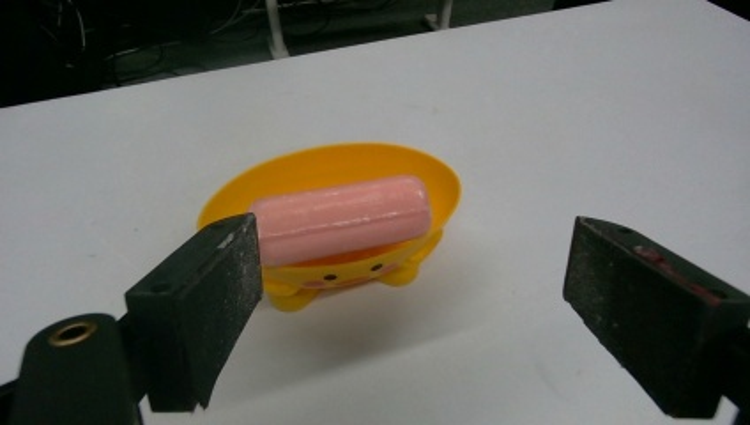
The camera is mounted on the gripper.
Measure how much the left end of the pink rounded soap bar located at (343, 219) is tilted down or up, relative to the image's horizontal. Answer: down by 10 degrees
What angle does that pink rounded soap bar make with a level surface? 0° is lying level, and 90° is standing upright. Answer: 1 degree
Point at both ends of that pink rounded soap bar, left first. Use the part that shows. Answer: (255, 235) and (429, 204)
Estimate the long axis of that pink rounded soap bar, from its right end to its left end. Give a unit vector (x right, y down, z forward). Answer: (-0.97, 0.17, -0.18)
